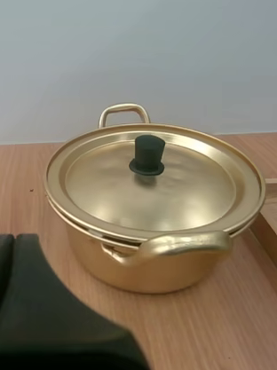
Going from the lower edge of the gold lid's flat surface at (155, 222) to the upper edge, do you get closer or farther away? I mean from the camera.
farther away

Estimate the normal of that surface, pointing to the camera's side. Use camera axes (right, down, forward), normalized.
(0.05, -0.82, -0.57)

